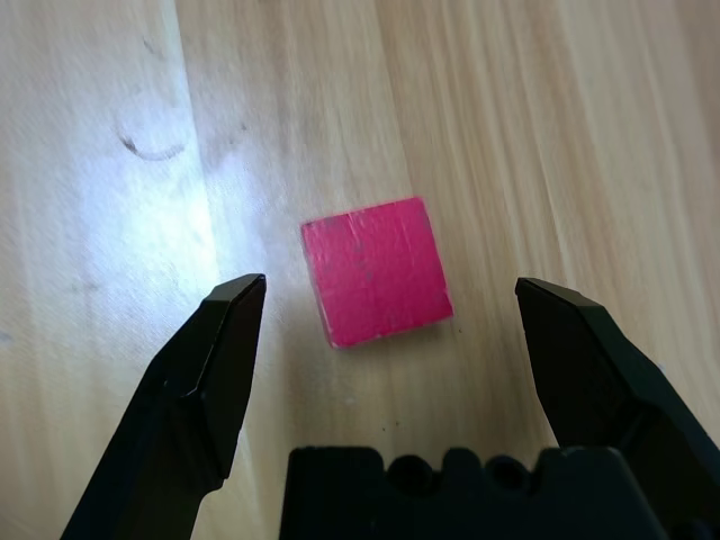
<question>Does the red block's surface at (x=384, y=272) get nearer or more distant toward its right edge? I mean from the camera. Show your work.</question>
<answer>Normal (right, down, forward): [0.09, -0.09, -0.99]
Result: more distant</answer>
